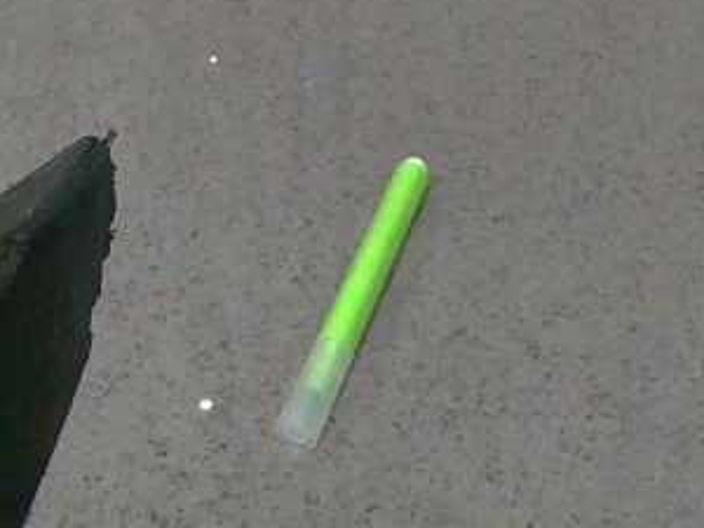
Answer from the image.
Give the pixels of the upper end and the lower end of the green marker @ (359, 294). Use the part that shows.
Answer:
(419, 158) and (292, 442)
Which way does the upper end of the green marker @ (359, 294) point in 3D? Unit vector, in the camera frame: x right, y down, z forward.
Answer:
[0.36, -0.76, 0.54]
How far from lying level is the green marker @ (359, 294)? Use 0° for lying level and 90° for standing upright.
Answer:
4 degrees.
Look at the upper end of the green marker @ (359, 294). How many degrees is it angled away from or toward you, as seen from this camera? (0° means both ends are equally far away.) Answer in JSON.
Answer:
{"direction": "away", "degrees": 32}
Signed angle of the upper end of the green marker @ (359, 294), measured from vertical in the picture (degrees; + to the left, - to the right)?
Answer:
-24
